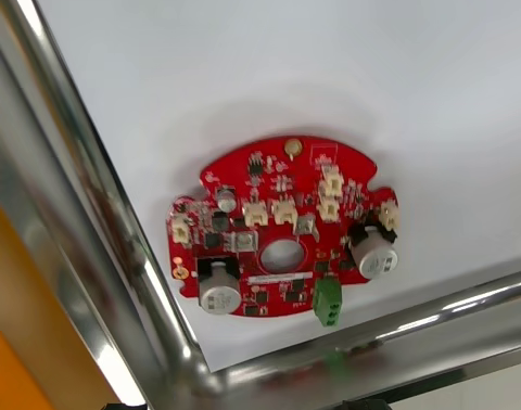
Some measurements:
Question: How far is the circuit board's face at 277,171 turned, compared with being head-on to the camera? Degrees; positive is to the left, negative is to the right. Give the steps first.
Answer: Normal (right, down, forward): [0.16, 0.56, -0.81]
Result: -13

